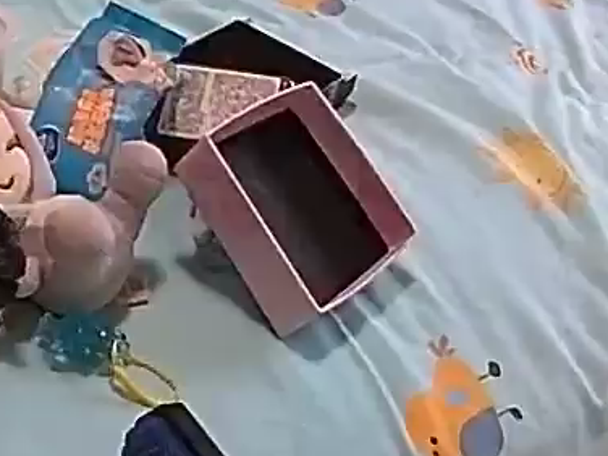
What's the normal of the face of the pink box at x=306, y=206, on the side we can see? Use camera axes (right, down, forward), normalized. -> [0.56, -0.56, -0.61]
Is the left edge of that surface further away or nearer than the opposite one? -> Nearer
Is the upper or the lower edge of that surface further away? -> Upper
